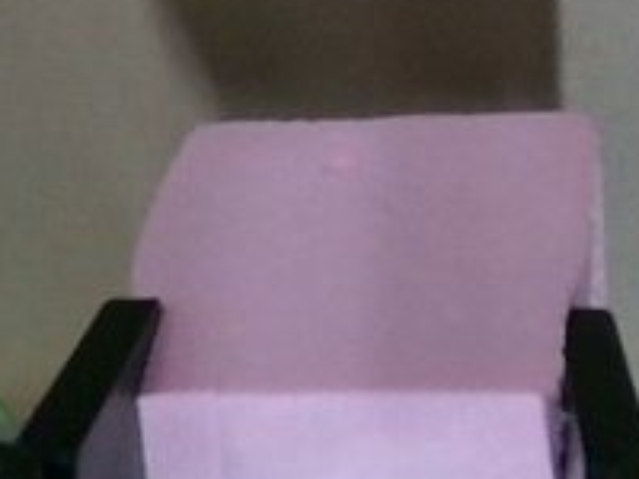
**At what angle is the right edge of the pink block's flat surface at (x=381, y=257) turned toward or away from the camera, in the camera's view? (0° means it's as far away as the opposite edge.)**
4 degrees toward

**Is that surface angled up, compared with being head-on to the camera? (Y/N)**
Y

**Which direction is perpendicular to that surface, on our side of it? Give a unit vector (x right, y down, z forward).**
(-0.08, -0.77, -0.63)

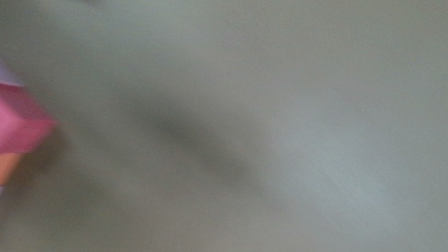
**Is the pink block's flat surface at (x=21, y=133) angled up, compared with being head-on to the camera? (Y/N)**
N

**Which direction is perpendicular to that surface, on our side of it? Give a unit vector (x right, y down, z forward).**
(0.69, 0.71, -0.12)

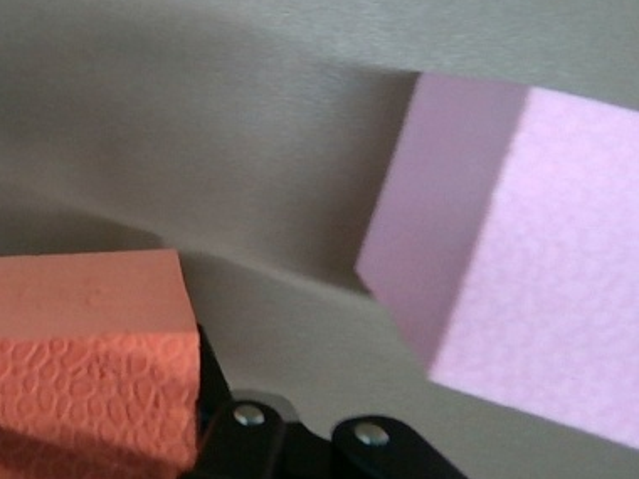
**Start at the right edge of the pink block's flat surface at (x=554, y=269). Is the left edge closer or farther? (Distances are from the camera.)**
Closer

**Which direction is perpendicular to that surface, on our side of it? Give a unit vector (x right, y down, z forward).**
(0.16, 0.26, -0.95)

